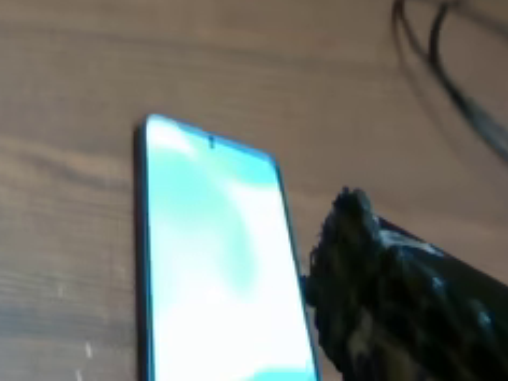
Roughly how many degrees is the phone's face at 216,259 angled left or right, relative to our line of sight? right by 37°
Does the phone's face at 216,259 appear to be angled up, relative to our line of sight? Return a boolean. true
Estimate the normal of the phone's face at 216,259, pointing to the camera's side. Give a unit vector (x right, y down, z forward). (0.58, -0.48, -0.66)
